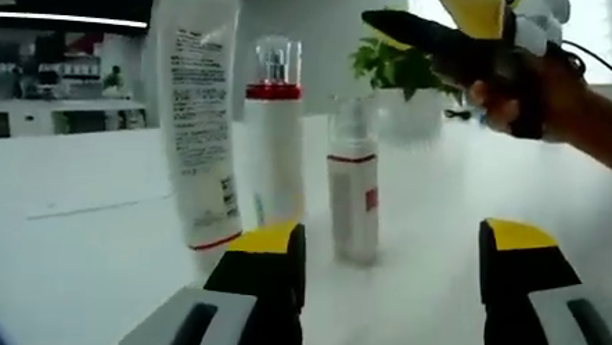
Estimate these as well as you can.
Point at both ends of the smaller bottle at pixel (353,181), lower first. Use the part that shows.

(359,264) and (350,97)

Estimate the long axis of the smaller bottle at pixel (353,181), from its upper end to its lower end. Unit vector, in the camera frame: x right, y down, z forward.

x=0.06, y=0.96, z=0.27

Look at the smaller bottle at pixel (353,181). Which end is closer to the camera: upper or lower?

The upper end.

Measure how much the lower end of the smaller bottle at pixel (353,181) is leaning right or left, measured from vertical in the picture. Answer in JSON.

{"direction": "right", "degrees": 3}

